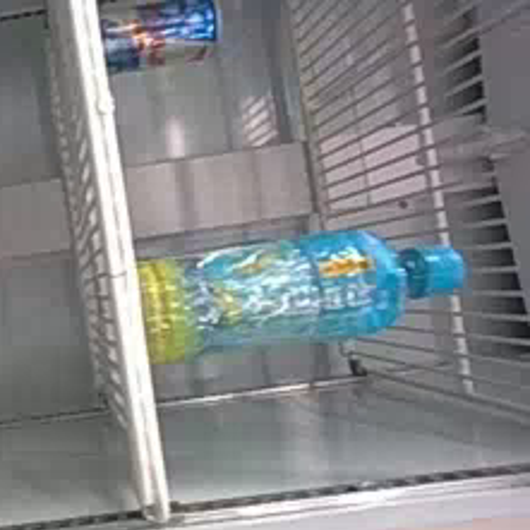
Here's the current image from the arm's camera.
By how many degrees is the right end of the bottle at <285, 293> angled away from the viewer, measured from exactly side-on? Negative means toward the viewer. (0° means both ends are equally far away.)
27
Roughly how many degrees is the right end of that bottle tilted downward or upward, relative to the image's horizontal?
8 degrees up
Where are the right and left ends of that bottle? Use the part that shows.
<465, 269> and <143, 312>
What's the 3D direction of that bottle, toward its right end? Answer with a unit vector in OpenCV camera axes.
(0.91, -0.12, 0.40)
